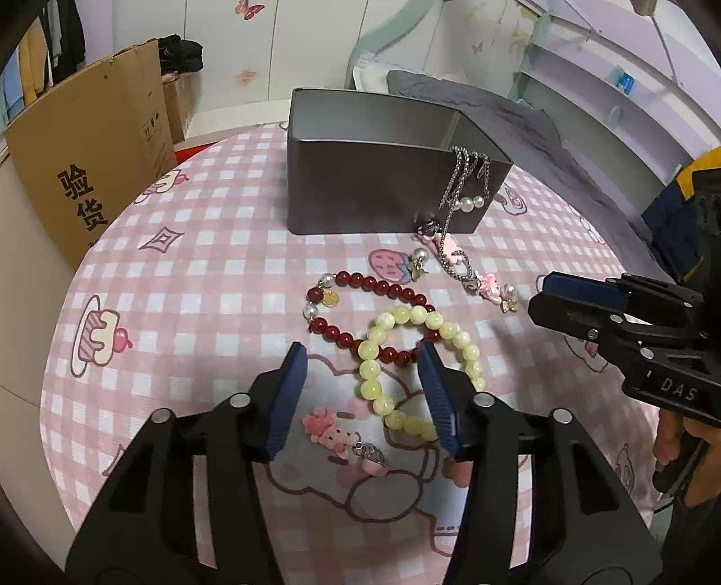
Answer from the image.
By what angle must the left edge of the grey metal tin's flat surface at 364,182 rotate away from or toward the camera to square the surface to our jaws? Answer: Turn it 10 deg away from the camera
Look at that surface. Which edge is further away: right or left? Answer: Right
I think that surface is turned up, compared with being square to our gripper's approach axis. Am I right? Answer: No
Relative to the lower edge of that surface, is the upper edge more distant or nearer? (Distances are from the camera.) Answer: Nearer
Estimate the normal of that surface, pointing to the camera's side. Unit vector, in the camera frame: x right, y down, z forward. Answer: (0.17, 0.84, -0.51)
